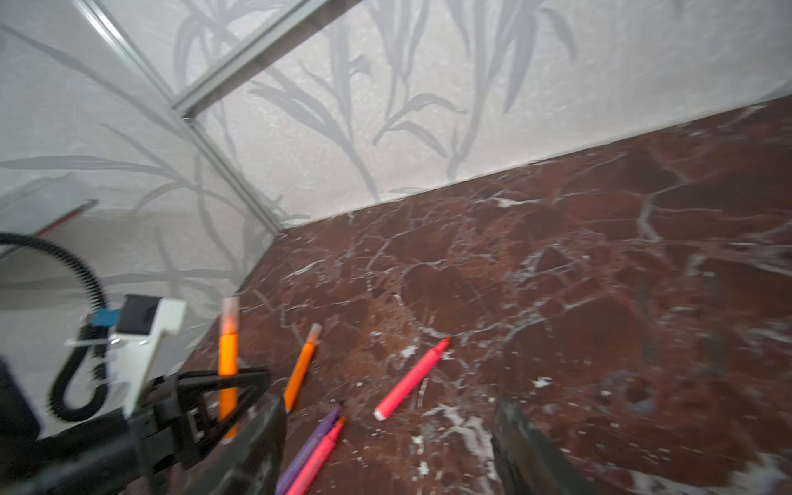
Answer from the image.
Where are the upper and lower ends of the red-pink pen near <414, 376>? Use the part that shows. <450, 337> and <376, 418>
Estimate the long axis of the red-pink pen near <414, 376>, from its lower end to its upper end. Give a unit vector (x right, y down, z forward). [0.72, -0.64, 0.26]
